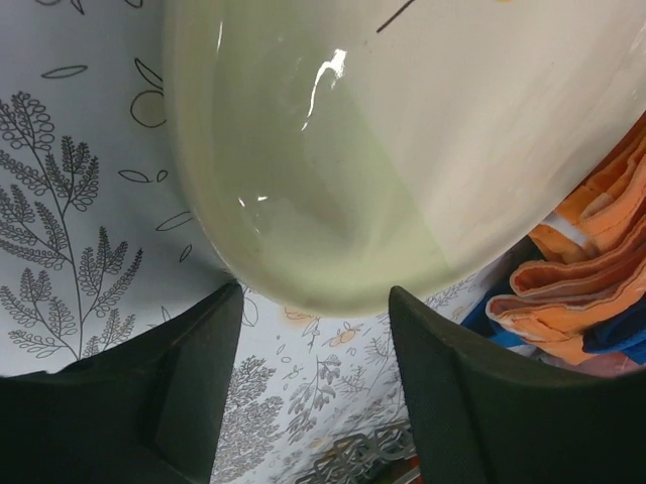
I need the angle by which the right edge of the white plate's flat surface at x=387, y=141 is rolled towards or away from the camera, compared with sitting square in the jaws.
away from the camera by 28 deg

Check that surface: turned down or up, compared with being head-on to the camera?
down

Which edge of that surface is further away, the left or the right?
the right edge

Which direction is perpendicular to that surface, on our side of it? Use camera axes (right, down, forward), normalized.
(0.48, 0.58, -0.66)

